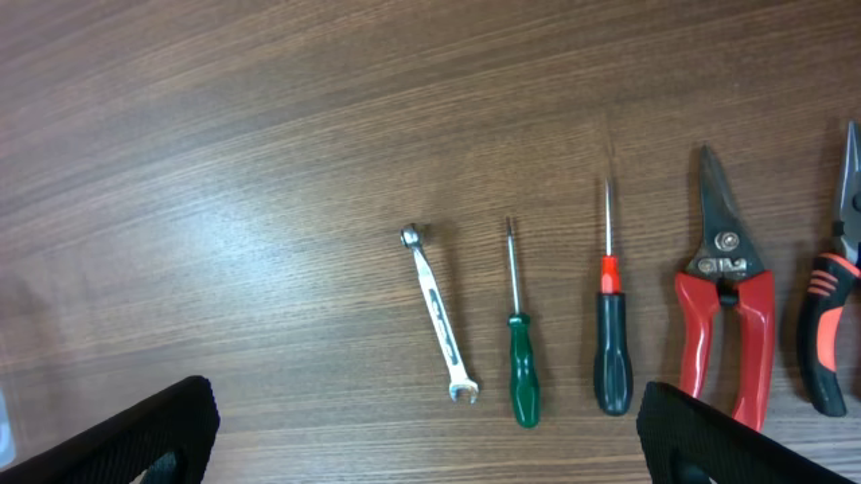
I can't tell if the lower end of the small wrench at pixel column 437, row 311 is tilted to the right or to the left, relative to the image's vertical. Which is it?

to the right

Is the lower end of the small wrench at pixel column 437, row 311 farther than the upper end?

yes

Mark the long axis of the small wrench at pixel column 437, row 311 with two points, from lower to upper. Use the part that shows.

column 468, row 404 and column 408, row 224

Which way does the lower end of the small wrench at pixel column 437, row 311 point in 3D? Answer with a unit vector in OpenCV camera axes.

x=0.30, y=0.94, z=0.15

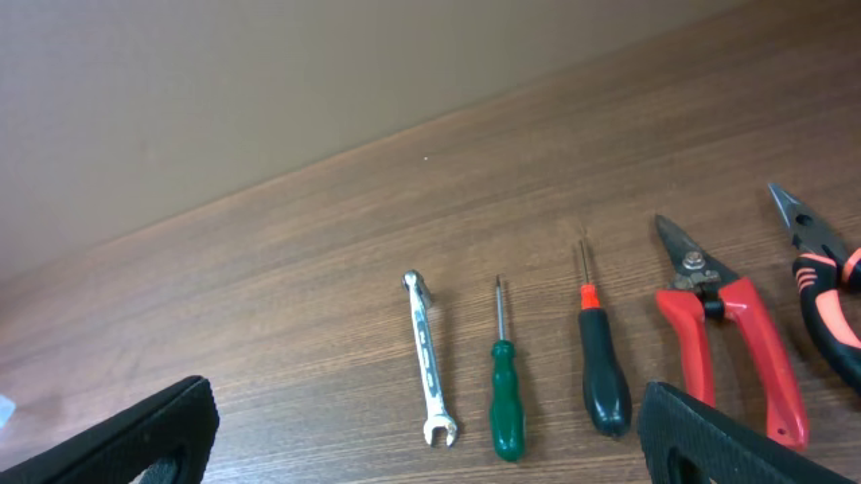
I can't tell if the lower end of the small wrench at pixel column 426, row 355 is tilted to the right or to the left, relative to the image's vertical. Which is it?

to the right

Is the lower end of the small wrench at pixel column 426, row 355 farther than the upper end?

no

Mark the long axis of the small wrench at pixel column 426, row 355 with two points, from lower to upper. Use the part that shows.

column 442, row 448 and column 413, row 270

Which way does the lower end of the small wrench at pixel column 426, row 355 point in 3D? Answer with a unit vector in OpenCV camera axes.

x=0.15, y=0.72, z=-0.67

